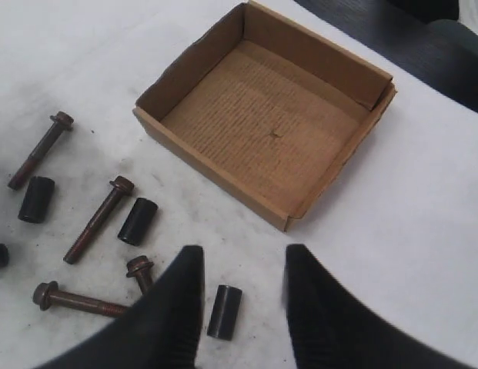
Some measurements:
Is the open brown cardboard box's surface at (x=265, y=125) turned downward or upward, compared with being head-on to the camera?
up
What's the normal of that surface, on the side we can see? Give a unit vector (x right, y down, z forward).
[-0.01, -0.38, -0.93]
